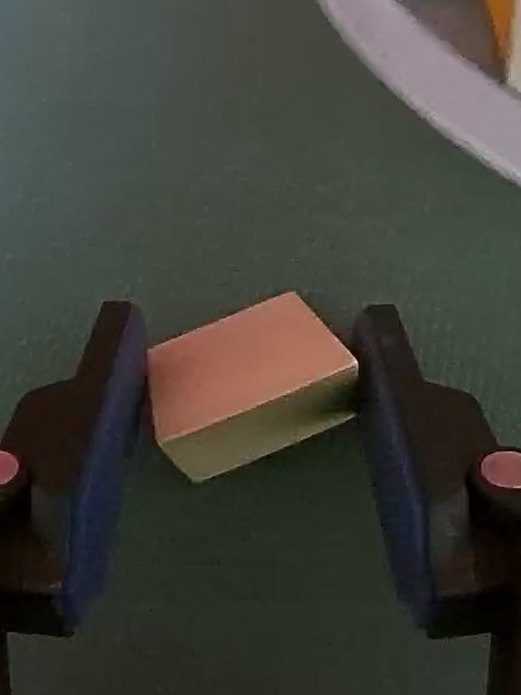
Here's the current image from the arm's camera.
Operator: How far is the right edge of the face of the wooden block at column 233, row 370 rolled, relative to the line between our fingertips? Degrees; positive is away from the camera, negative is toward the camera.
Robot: -15
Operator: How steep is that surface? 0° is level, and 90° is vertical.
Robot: 19 degrees
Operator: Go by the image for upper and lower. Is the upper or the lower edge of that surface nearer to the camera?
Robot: Lower
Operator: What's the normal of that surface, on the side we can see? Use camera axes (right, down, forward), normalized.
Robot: [-0.24, -0.66, -0.71]
